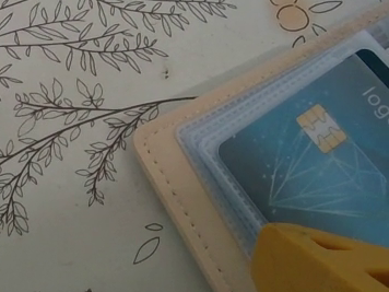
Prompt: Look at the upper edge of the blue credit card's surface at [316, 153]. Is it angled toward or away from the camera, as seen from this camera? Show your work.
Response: Normal (right, down, forward): [0.29, -0.22, -0.93]
Result: away

